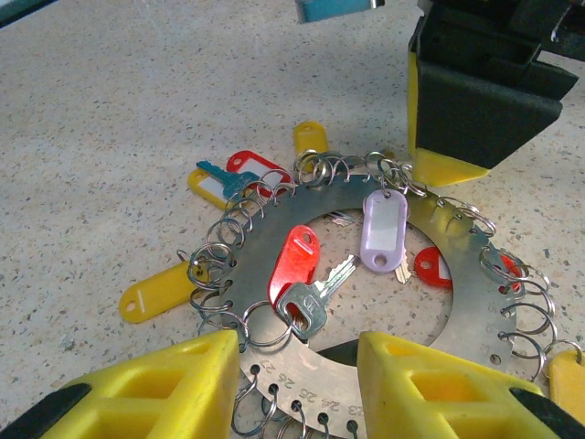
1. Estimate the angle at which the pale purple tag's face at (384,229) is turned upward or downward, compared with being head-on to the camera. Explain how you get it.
Normal (right, down, forward): x=-0.21, y=-0.54, z=-0.82
Result: 31° upward
